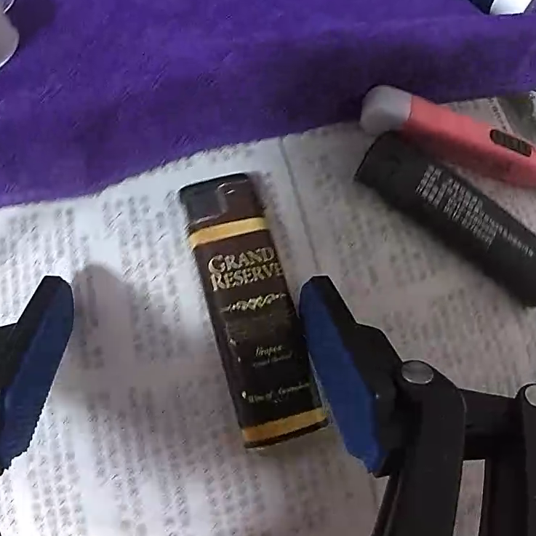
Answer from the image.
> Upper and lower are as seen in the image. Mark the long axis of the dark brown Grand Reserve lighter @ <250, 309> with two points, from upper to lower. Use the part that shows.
<213, 178> and <286, 439>
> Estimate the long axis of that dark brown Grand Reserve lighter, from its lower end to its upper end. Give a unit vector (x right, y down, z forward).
x=-0.29, y=-0.93, z=0.21
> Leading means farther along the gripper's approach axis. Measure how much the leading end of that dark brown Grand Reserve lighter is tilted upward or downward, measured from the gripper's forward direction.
47° upward.
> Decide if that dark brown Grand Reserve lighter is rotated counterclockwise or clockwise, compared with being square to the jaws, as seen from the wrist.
Counterclockwise.
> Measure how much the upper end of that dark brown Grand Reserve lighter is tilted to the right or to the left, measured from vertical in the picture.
16° to the left.
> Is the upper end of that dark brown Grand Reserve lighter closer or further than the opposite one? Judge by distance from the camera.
Further.
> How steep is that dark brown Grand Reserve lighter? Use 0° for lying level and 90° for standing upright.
2°.
